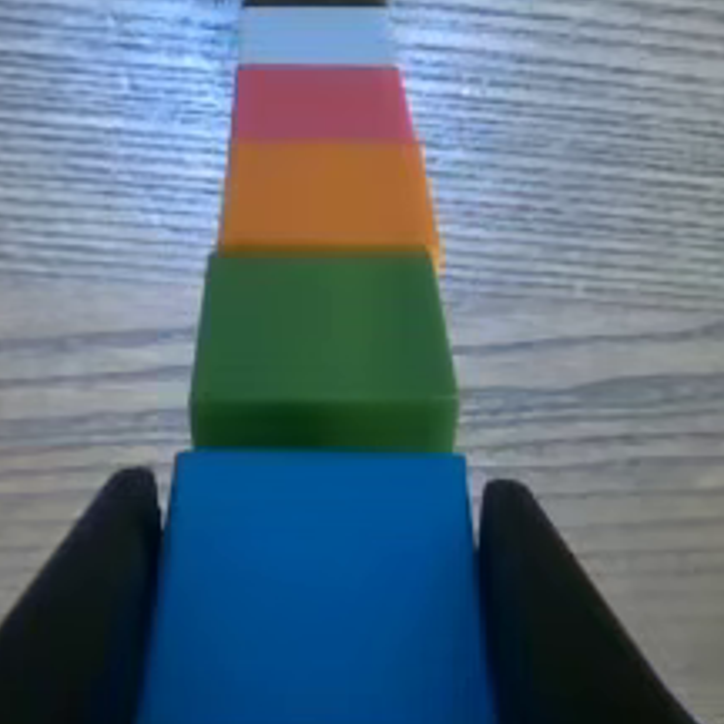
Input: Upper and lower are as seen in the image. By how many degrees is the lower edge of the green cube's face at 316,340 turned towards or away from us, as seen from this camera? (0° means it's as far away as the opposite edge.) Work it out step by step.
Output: Normal (right, down, forward): [0.02, -0.76, -0.65]
Result: towards us by 50°
